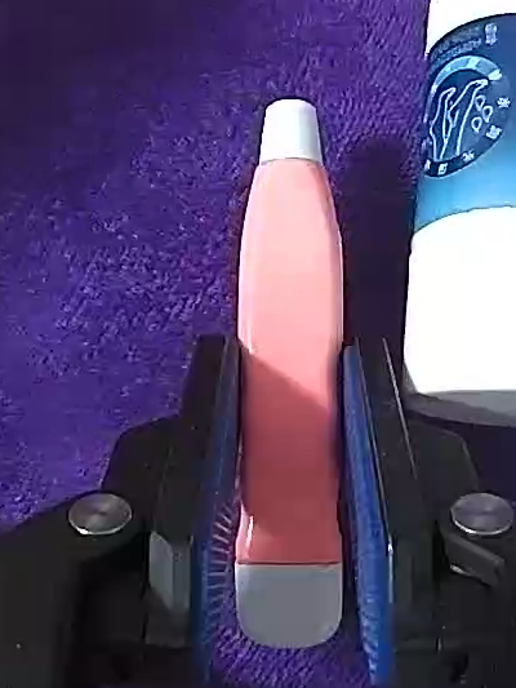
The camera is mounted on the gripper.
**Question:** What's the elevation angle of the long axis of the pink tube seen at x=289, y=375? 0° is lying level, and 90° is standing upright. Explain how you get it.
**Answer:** Ends: lower x=286, y=647; upper x=292, y=101
Axis, upper to lower (right, down, forward): (-0.02, 0.99, -0.12)
Up: (-0.10, -0.21, -0.97)
Result: 5°.

